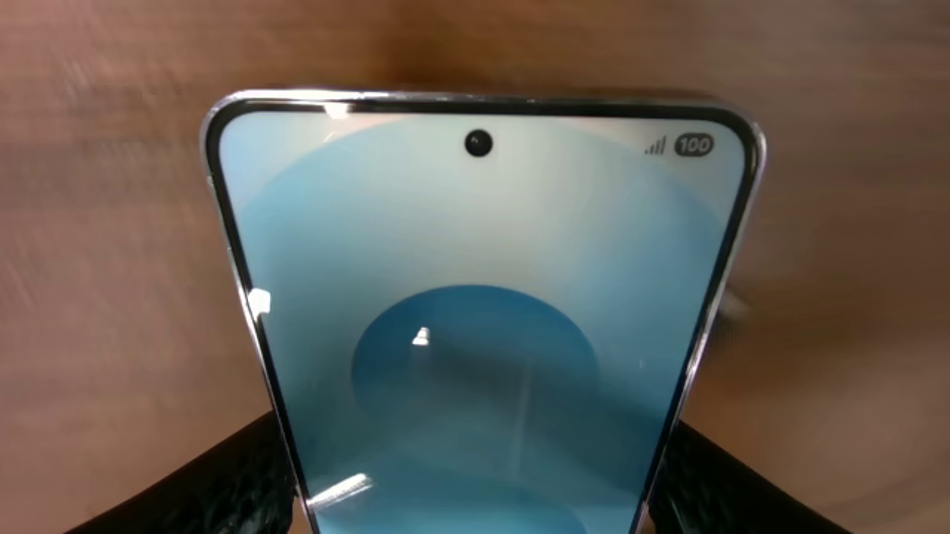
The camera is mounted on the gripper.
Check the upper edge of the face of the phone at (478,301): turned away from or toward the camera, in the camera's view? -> Toward
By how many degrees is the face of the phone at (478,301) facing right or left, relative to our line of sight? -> 0 degrees
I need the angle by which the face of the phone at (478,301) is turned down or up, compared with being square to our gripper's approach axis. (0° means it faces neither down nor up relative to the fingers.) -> Down by 1 degree
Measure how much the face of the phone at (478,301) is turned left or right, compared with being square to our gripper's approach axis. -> 0 degrees
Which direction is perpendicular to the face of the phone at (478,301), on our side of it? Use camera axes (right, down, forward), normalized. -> x=-0.01, y=0.45, z=-0.89
